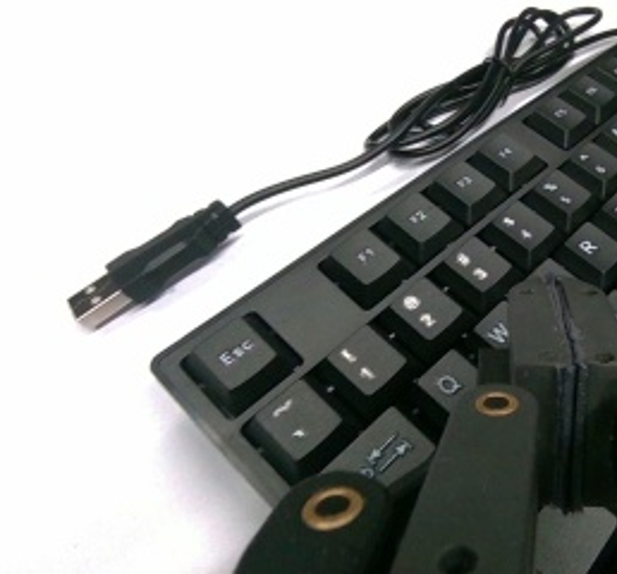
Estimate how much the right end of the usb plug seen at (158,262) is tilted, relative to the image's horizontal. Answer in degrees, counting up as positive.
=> 35
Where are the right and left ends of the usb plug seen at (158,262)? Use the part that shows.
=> (230,212) and (77,319)
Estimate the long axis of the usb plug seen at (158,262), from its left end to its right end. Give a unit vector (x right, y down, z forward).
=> [0.75, -0.65, 0.15]
